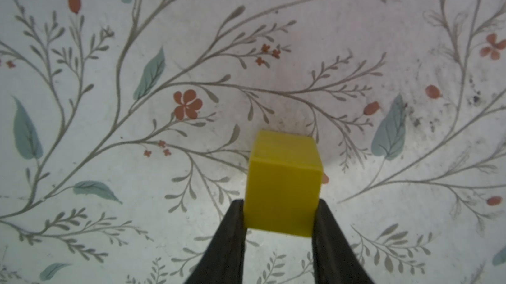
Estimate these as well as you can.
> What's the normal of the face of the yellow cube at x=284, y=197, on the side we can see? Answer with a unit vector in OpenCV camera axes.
(-0.11, 0.33, -0.94)
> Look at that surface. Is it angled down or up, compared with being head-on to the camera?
Down
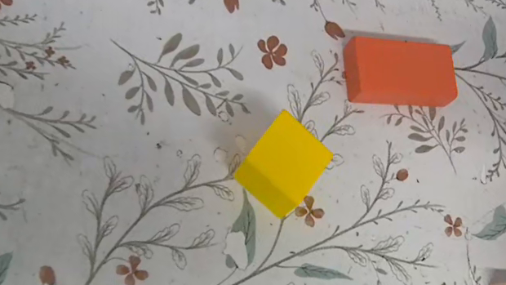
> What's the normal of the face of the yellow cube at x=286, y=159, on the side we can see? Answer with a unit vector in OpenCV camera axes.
(0.23, -0.30, -0.92)
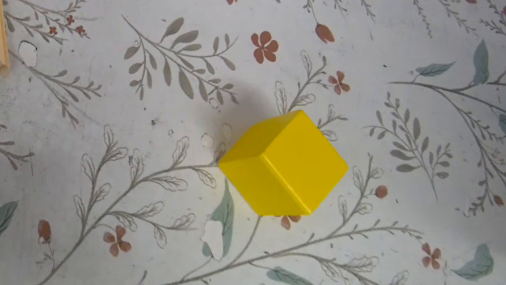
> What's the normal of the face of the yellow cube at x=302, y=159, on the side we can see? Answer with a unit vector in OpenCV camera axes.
(0.60, -0.18, -0.78)
